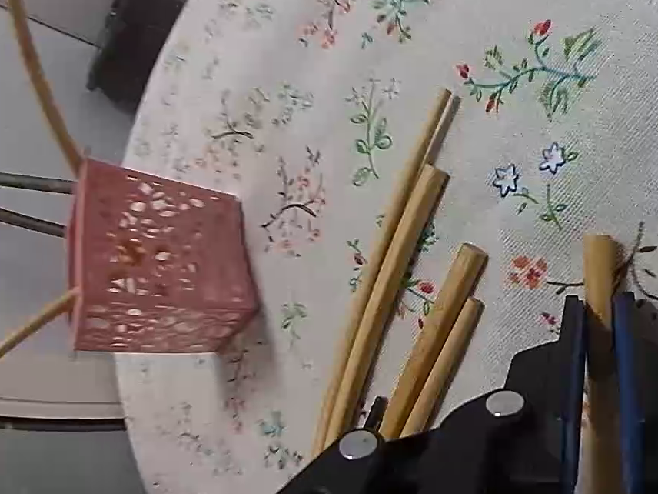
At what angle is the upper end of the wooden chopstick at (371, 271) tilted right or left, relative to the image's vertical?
20° right
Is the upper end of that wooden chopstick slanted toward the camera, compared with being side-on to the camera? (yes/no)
yes
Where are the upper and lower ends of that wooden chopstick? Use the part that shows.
(449, 91) and (315, 457)
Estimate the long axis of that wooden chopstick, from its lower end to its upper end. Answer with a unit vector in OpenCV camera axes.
(0.34, -0.89, -0.30)
